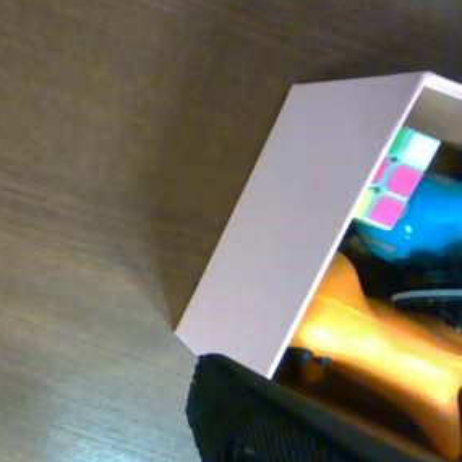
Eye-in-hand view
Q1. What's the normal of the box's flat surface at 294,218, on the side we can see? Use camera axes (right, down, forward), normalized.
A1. (-0.79, -0.35, -0.50)

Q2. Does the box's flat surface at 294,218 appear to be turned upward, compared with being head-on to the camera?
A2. yes

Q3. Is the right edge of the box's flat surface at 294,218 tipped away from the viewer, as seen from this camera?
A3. no

